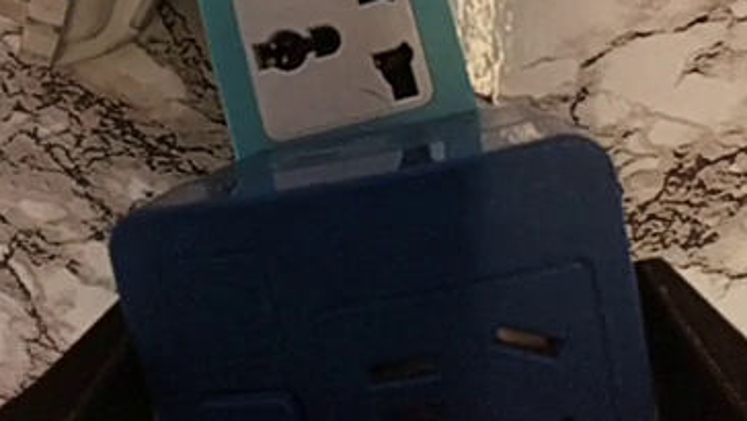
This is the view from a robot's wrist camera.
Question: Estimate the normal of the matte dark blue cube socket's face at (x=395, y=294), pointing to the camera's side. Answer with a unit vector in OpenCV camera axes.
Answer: x=-0.06, y=0.23, z=-0.97

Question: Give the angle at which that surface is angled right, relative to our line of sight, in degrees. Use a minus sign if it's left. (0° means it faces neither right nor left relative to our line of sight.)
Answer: -1

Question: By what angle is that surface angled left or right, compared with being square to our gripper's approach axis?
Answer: 0 degrees.

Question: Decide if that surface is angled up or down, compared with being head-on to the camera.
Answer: Down.

